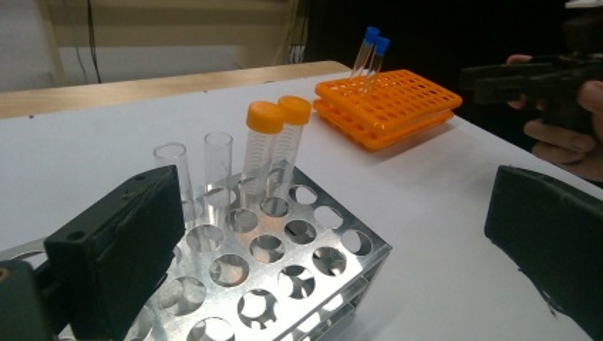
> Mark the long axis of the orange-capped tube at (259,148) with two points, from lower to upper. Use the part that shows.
(251,194) and (267,102)
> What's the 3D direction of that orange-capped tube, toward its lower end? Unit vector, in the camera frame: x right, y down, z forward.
x=-0.22, y=0.77, z=0.60
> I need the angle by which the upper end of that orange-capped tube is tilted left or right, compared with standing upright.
Right by 1°.
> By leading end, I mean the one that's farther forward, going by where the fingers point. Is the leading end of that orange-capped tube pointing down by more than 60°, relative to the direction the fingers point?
Yes.
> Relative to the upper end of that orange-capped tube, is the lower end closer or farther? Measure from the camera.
Farther.
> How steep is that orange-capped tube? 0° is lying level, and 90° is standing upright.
89°.
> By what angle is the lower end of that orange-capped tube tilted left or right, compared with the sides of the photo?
Left by 10°.
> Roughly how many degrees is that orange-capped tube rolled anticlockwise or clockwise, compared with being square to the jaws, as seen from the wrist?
Clockwise by 14°.
